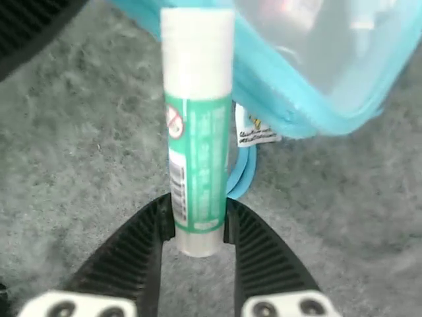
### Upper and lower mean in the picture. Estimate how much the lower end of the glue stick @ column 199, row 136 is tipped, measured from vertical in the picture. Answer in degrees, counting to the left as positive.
0

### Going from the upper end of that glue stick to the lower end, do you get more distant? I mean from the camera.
yes

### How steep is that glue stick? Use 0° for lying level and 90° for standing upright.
12 deg

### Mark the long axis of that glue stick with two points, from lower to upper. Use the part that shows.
column 199, row 257 and column 199, row 8

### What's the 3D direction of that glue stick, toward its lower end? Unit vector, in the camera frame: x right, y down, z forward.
(-0.02, 0.89, 0.45)

